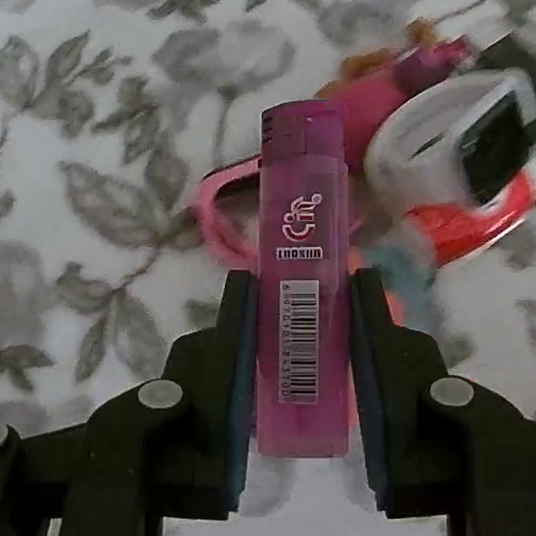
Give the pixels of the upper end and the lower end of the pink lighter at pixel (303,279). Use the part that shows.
(303,100) and (303,456)
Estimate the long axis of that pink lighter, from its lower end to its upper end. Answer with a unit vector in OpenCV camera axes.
[0.01, -0.99, 0.15]
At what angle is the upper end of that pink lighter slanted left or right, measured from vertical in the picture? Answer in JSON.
{"direction": "none", "degrees": 0}
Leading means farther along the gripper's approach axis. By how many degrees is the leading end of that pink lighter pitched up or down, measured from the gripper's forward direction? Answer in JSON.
{"direction": "up", "degrees": 53}
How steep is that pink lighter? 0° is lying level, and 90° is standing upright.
4 degrees
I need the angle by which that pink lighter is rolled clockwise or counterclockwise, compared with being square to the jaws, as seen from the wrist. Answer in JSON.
{"direction": "none", "degrees": 0}
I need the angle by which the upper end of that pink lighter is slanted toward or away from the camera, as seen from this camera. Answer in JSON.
{"direction": "away", "degrees": 8}
